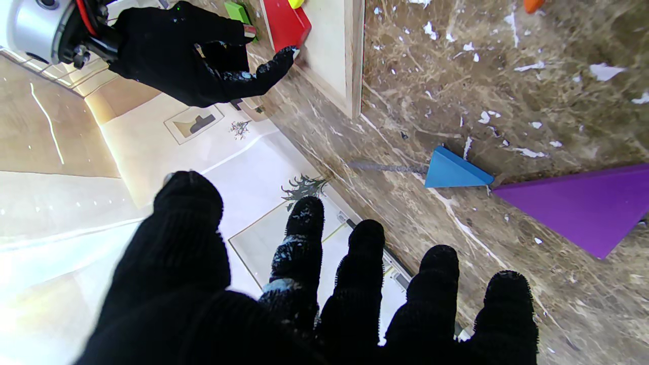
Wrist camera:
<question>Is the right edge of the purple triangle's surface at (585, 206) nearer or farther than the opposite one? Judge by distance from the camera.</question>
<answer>nearer</answer>
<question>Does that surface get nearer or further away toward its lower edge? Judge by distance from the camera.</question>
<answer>further away</answer>
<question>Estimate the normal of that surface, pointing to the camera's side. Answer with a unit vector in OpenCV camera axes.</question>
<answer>(-0.82, 0.50, -0.27)</answer>
